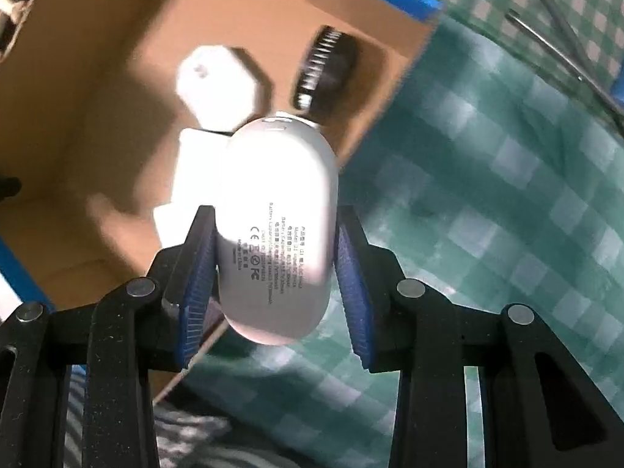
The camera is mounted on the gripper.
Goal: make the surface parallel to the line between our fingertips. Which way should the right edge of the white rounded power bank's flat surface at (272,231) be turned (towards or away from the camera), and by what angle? turn it away from the camera by 5 degrees
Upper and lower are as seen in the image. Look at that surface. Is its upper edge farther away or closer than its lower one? closer
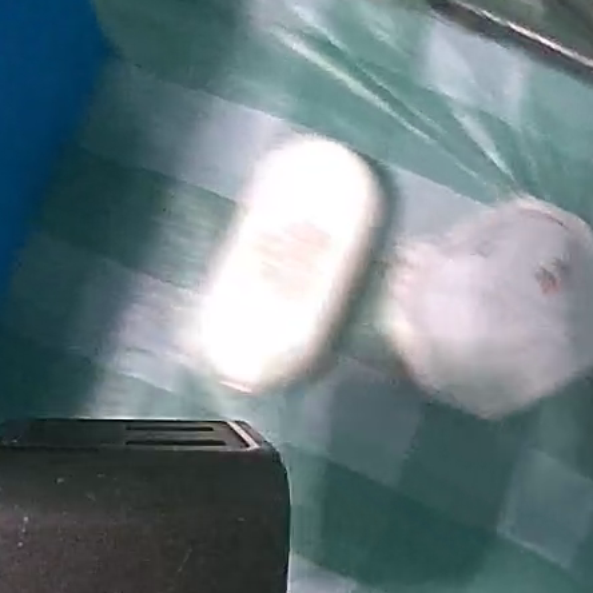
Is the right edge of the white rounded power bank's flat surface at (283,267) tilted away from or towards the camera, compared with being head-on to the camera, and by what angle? away by 2 degrees
